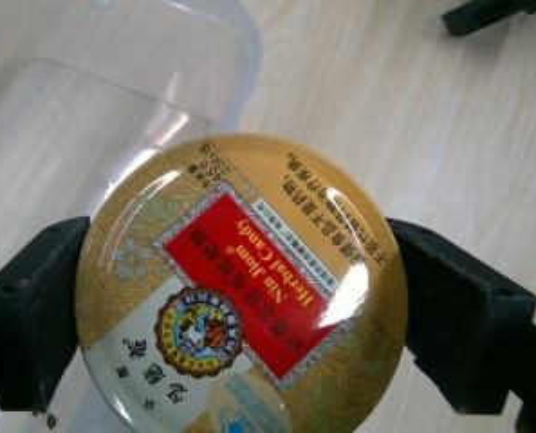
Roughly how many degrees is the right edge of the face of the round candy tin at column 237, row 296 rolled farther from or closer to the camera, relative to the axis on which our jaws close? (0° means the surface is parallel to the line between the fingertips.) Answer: 0 degrees
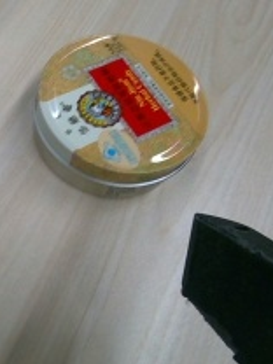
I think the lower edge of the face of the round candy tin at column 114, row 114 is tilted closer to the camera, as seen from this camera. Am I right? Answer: Yes
